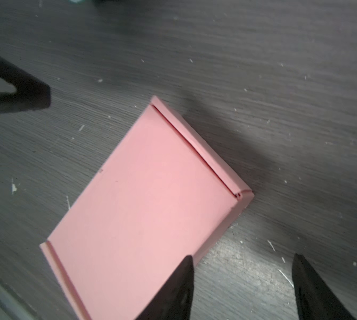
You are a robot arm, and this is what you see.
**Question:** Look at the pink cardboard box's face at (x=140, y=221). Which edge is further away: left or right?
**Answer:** the left edge

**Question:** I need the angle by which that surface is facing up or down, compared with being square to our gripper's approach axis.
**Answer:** 33° up

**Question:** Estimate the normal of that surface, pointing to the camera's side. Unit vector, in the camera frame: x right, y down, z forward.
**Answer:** x=-0.59, y=-0.12, z=-0.80

